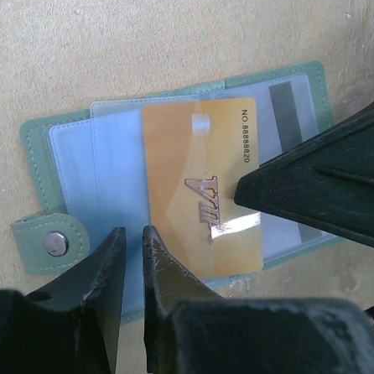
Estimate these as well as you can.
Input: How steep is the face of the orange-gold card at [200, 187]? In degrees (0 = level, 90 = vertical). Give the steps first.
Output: Normal (right, down, forward): (0.29, 0.08, -0.95)
Up: (0.37, 0.08, -0.92)
Result: 5 degrees.
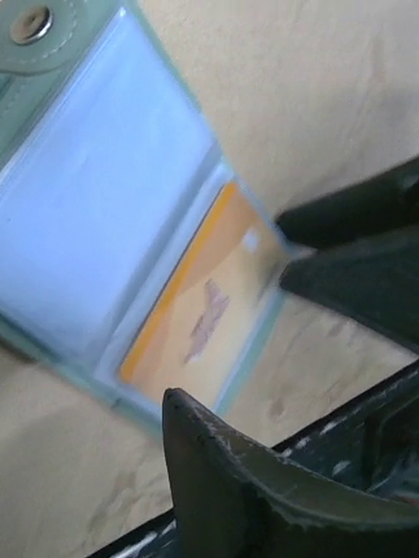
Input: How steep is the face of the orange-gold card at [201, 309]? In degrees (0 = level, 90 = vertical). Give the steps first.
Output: Normal (right, down, forward): (0.75, 0.14, -0.65)
Up: (0.76, 0.18, -0.63)
Result: 3 degrees.
